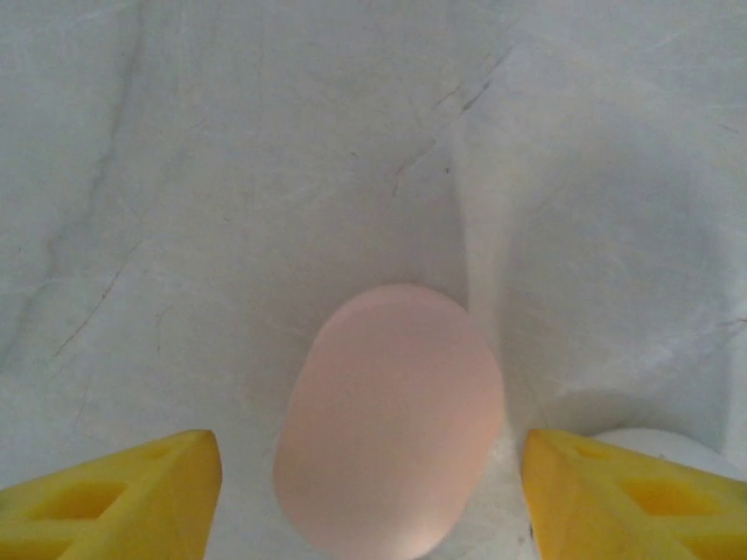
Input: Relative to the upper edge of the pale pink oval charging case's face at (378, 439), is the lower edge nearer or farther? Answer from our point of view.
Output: farther
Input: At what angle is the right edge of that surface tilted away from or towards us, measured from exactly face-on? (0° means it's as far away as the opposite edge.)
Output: towards by 2°
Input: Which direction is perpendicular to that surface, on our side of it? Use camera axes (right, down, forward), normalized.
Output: x=-0.04, y=0.22, z=-0.98
